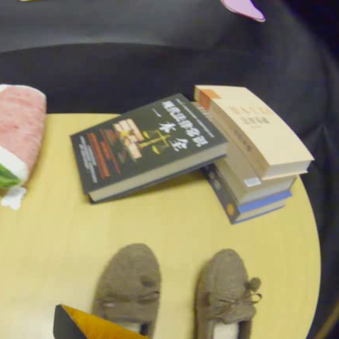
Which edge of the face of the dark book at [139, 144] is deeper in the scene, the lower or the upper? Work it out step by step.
Normal (right, down, forward): [-0.15, -0.55, -0.82]
Result: upper
